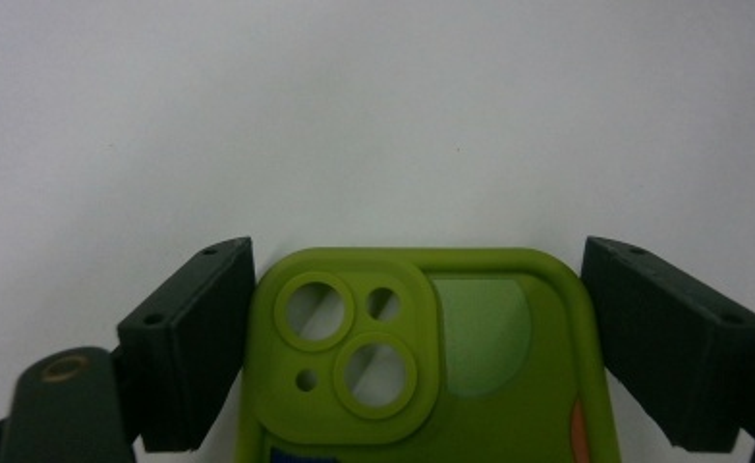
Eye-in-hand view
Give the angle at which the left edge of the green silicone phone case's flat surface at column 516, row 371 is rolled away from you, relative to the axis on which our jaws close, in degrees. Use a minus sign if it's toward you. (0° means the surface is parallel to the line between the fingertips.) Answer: -1
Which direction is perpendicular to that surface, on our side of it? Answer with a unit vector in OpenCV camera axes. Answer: [0.00, -0.30, -0.95]
